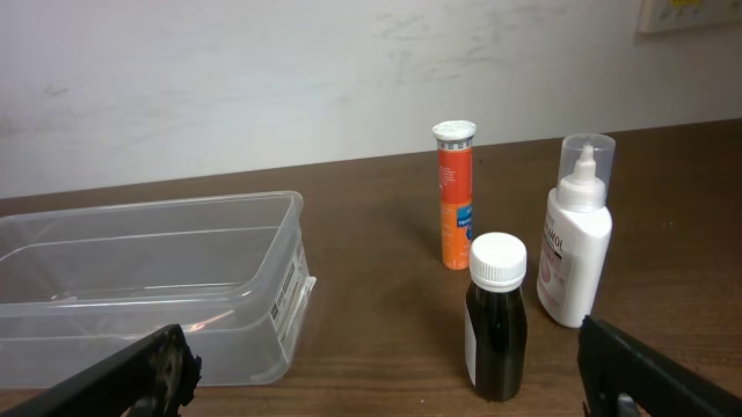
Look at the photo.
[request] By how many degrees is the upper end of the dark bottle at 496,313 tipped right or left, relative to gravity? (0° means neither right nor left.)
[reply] 1° left.
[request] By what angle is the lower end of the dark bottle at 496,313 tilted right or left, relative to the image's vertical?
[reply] 1° left.
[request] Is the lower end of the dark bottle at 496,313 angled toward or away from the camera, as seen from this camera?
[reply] Away.
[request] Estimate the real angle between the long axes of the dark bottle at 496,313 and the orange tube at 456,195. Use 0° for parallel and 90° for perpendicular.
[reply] 10°.
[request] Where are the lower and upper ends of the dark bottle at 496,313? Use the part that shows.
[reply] 493,401 and 497,233
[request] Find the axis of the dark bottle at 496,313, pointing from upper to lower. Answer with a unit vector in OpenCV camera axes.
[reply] (0.12, 0.91, 0.41)
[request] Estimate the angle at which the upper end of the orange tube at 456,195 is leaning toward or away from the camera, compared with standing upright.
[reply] 3° toward.
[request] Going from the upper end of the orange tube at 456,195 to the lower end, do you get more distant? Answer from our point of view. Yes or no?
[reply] Yes.
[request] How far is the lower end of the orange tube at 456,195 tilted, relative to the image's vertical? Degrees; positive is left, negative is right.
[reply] -1
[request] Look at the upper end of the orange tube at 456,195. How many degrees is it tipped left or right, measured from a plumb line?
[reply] 1° right.
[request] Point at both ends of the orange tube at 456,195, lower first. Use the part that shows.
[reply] 456,269 and 455,121
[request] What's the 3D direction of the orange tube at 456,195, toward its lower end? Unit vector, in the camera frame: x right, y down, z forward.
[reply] (0.13, 0.82, 0.55)
